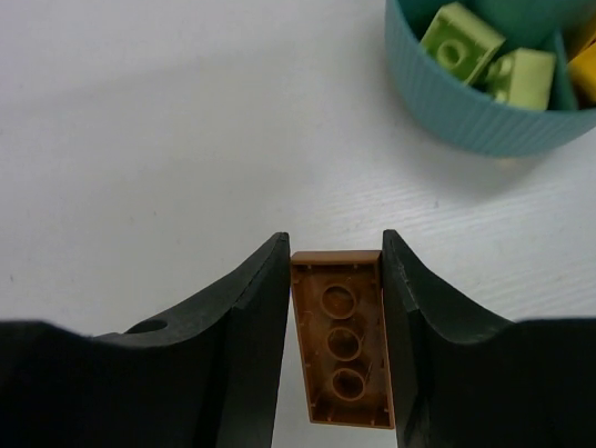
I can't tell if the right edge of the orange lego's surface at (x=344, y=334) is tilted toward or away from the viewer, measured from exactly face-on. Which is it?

Toward.

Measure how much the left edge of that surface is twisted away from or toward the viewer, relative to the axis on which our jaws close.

12 degrees away.

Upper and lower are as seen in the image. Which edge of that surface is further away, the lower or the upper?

Lower.

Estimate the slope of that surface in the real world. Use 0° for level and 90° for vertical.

32 degrees.

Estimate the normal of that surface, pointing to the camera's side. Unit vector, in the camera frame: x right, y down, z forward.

(-0.32, 0.37, -0.87)

